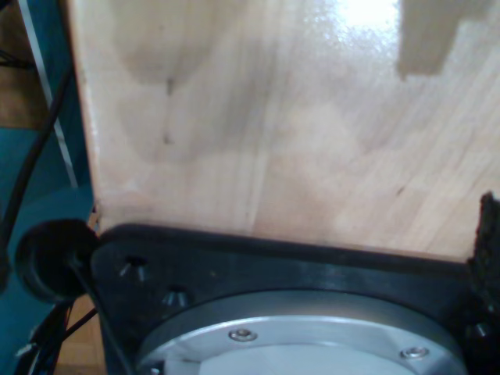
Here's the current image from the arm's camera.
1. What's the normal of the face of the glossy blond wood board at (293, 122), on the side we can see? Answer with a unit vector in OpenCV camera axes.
[-0.03, 0.68, -0.73]
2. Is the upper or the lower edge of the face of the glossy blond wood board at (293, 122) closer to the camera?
The upper edge
